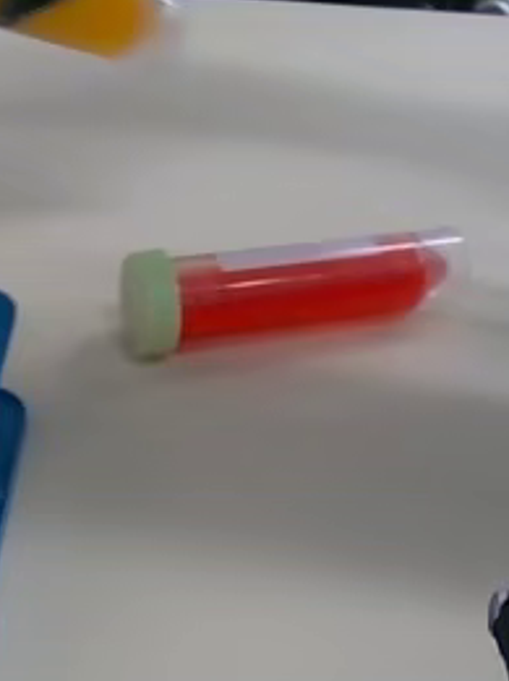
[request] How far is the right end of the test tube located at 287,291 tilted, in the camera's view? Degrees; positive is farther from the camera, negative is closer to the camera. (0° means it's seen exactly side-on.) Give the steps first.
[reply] Ends: right 462,275; left 122,307
Axis, left to right (right, down, forward): (0.94, -0.08, 0.32)
Result: 21
